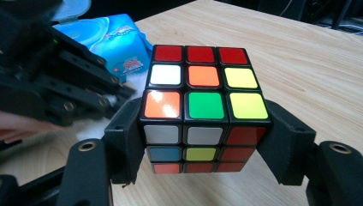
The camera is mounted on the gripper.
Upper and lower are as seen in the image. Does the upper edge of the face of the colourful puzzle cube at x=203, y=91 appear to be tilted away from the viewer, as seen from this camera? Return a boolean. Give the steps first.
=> Normal (right, down, forward): x=0.05, y=-0.60, z=-0.80
Result: true
